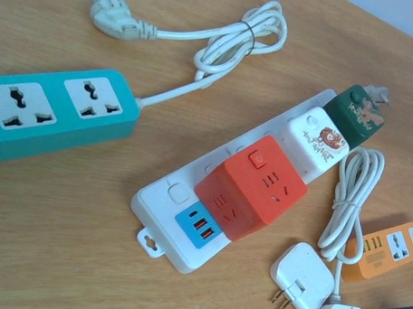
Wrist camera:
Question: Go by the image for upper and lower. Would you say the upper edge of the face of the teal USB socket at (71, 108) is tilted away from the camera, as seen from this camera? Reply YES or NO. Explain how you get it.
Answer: Normal (right, down, forward): x=0.39, y=-0.42, z=-0.82
Result: YES

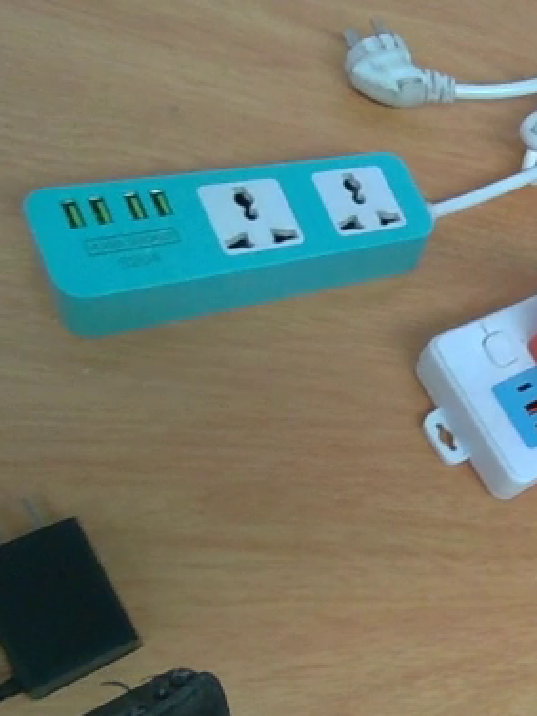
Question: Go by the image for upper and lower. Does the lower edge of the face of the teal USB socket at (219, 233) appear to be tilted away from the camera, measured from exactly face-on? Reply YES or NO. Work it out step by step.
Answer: Normal (right, down, forward): x=0.11, y=-0.45, z=-0.89
Result: NO

